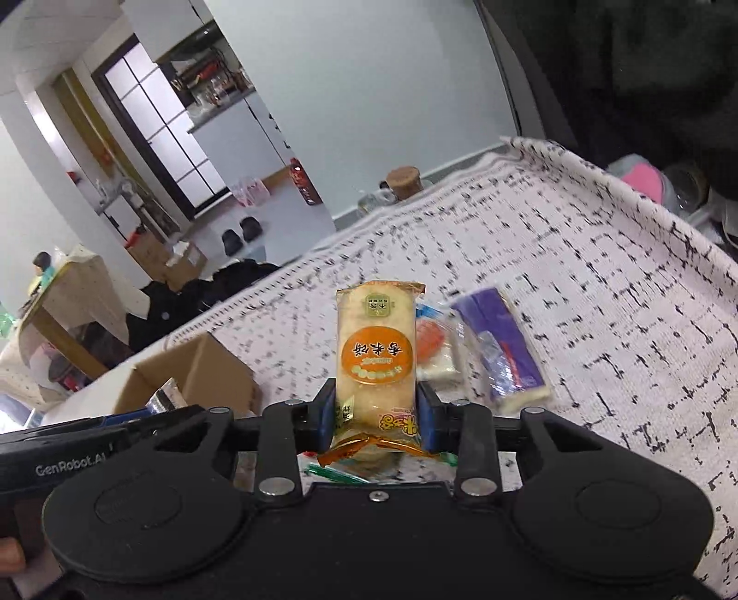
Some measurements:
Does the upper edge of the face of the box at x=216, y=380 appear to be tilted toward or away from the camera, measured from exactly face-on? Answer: Away.
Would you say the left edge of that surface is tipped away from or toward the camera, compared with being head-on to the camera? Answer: Toward.
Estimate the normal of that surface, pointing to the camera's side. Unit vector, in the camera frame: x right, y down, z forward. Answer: (0.85, -0.43, -0.30)
